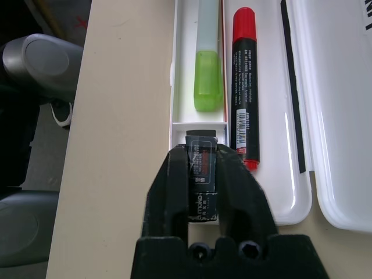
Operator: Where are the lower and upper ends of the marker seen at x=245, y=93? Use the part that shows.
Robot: x=246, y=170 and x=243, y=7
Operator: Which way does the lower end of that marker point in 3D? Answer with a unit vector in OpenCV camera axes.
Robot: [-0.06, 0.96, -0.27]
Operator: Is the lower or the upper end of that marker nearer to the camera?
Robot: Lower
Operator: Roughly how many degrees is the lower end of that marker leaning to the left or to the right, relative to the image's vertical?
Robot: Right by 1 deg
